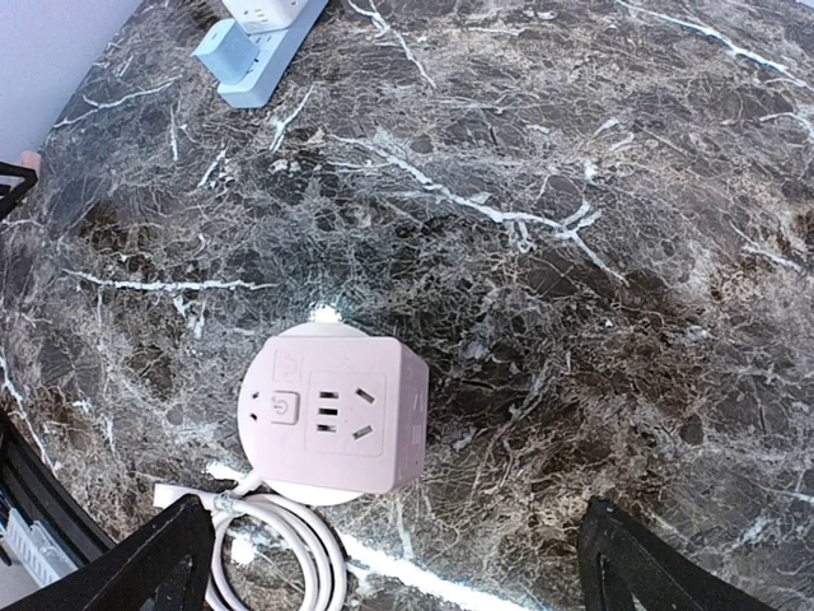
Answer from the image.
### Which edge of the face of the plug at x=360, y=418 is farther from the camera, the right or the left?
left

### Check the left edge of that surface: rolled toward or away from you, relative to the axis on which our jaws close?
away

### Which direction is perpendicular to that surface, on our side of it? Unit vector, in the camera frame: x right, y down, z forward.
(-0.20, -0.28, -0.94)

